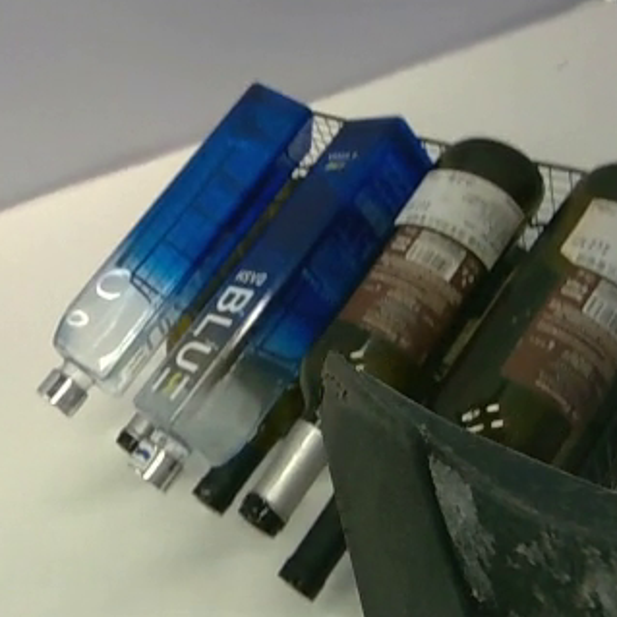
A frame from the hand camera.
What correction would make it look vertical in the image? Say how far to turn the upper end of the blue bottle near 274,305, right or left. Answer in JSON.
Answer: {"turn": "left", "degrees": 37}
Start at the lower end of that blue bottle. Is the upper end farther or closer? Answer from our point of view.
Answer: farther
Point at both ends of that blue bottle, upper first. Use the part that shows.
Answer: 409,125 and 144,478
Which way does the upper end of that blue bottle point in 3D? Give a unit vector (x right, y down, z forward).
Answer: (0.55, -0.76, 0.34)
